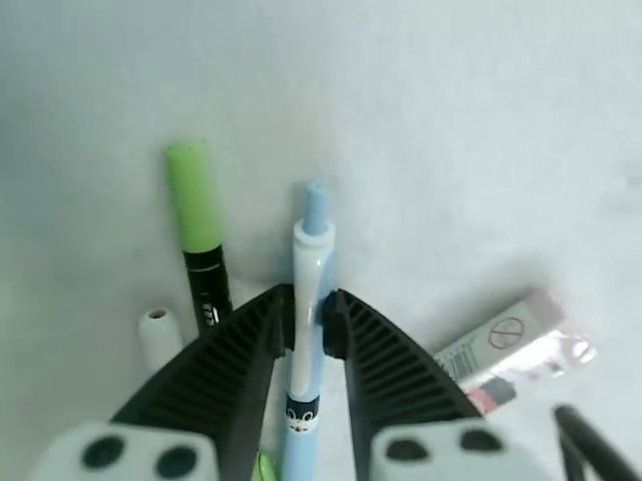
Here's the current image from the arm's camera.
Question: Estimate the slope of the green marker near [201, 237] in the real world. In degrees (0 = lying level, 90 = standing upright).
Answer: 2°

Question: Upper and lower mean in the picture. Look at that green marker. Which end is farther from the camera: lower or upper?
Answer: the lower end

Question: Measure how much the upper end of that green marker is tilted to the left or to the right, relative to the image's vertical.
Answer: to the left by 9°

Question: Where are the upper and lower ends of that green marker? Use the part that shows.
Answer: [185, 142] and [216, 330]

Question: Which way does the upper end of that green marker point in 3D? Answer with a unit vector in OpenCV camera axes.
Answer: (-0.06, -0.94, -0.35)

